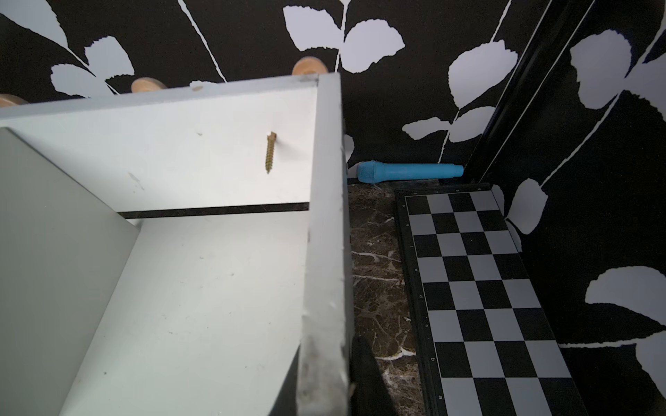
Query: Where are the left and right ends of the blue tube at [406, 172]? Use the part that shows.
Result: [357, 173] and [463, 170]
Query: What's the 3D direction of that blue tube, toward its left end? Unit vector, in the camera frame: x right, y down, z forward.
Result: x=-1.00, y=0.03, z=-0.06
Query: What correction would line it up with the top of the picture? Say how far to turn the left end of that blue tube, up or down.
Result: turn it 1 degree up
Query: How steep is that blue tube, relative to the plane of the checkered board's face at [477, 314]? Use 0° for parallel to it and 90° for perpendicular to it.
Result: 8 degrees
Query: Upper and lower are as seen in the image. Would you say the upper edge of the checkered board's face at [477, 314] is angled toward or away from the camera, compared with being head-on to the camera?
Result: away from the camera
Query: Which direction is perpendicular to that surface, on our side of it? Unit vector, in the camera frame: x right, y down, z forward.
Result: x=-0.10, y=-0.54, z=-0.83
